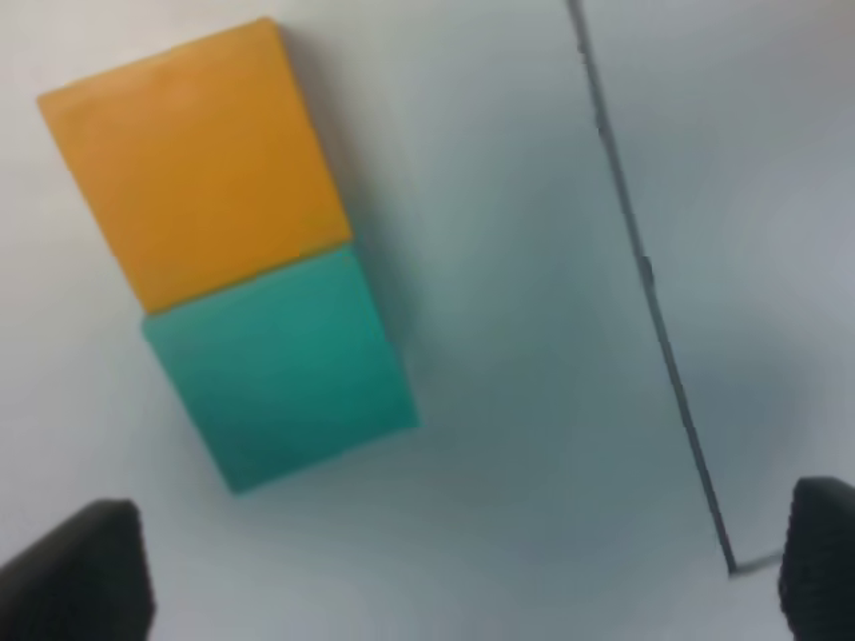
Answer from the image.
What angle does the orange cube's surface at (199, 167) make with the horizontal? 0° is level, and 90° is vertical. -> 2 degrees.
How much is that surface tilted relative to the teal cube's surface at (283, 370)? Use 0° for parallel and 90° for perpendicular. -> 7 degrees.
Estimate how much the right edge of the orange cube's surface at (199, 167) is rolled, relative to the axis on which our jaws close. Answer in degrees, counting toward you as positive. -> -7
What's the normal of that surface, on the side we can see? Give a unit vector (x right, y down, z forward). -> [0.15, 0.28, -0.95]
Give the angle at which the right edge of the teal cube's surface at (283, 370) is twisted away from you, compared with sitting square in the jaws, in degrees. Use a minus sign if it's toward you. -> 9
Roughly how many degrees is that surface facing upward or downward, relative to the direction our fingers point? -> Downward by 1 degree.
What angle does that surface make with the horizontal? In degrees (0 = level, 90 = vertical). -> 8 degrees.
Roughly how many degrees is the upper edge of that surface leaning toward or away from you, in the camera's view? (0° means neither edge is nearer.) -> Toward me by 27 degrees.
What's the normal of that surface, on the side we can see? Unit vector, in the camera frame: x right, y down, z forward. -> [0.18, 0.40, -0.90]
